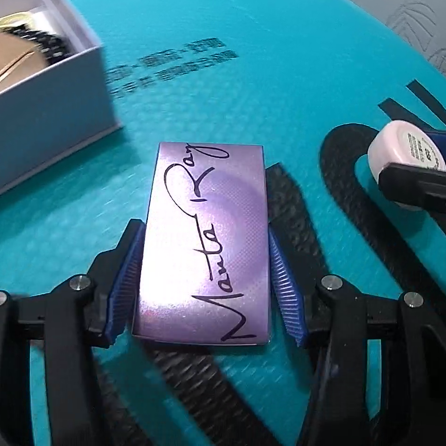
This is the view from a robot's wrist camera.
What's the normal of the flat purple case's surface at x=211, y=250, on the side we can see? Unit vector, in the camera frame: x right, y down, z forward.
(0.10, -0.34, -0.94)
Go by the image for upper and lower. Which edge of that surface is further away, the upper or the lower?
upper
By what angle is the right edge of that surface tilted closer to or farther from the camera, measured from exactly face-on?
farther by 4 degrees
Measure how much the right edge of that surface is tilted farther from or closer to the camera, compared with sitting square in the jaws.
farther by 1 degree
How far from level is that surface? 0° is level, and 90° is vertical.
2 degrees
